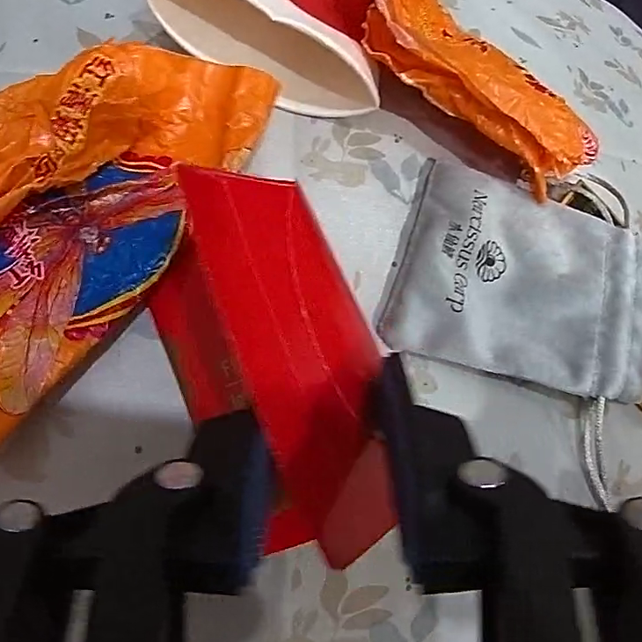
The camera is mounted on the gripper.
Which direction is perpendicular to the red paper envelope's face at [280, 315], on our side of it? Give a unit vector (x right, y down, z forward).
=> [0.52, -0.34, -0.79]
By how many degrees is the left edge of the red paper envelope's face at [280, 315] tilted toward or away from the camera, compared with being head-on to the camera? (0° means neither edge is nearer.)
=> 29 deg toward the camera.
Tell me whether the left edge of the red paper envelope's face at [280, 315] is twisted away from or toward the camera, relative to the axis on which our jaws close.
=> Toward the camera.
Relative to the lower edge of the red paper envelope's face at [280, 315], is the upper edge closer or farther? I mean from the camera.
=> Farther.
